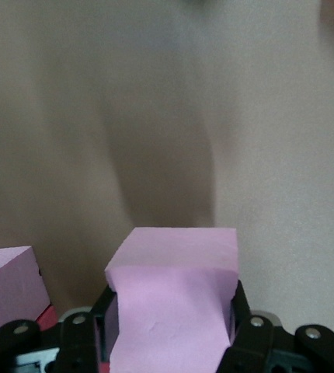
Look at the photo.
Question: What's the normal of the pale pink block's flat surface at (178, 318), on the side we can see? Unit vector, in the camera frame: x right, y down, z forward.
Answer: x=-0.15, y=0.14, z=-0.98

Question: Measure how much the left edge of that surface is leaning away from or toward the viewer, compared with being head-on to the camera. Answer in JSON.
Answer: {"direction": "away", "degrees": 7}

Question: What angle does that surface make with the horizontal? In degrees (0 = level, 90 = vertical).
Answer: 8 degrees

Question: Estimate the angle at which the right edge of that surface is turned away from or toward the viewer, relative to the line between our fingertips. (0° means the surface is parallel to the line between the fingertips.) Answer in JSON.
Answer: {"direction": "toward", "degrees": 3}

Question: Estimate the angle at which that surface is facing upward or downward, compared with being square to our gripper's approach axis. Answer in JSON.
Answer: {"direction": "down", "degrees": 4}

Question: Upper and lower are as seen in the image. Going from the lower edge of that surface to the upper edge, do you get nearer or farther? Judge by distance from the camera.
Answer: Nearer

